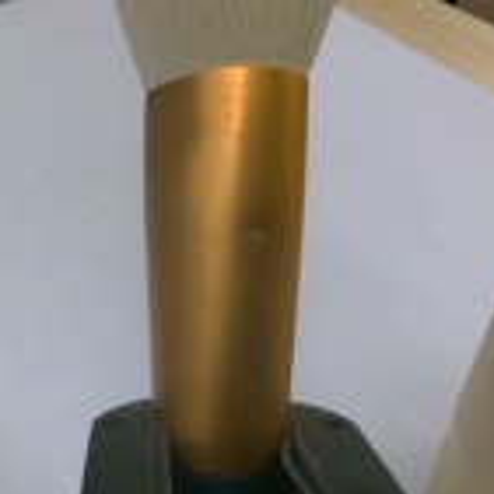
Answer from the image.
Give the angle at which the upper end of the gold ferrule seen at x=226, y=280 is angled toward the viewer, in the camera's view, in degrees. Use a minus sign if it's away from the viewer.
8
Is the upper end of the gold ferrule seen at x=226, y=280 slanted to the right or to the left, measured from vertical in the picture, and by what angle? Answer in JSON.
{"direction": "right", "degrees": 2}
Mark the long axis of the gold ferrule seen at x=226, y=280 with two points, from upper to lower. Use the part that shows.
x=234, y=67 and x=219, y=474
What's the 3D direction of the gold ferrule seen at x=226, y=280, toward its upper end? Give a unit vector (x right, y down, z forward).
[0.03, -1.00, -0.09]
